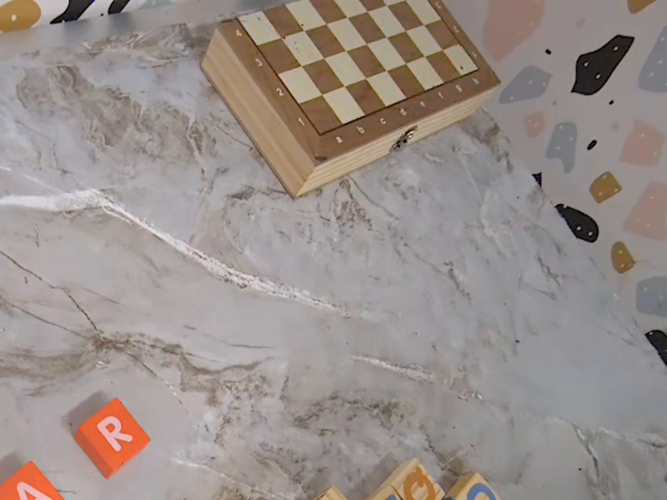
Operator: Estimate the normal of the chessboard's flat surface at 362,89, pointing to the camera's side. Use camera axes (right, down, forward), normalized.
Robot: [0.56, -0.58, -0.60]
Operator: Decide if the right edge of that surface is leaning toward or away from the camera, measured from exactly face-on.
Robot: away from the camera
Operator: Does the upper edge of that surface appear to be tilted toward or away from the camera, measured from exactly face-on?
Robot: away from the camera
